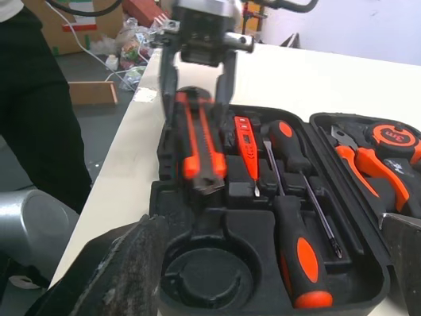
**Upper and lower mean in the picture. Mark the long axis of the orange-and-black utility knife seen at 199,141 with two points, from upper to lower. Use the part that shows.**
187,87 and 210,193

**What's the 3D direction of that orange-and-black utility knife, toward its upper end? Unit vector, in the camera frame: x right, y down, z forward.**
x=-0.15, y=-0.64, z=0.75

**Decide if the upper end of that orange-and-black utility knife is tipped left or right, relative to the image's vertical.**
Left.

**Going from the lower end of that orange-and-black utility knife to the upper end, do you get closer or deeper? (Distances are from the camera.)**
Deeper.

